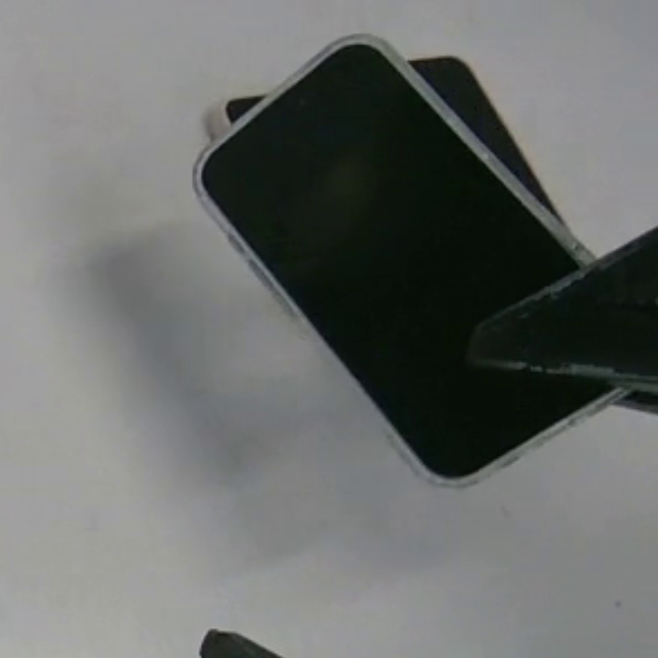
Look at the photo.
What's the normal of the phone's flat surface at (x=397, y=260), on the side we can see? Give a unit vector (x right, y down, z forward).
[-0.03, -0.26, -0.96]

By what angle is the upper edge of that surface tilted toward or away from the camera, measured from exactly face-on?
away by 19 degrees

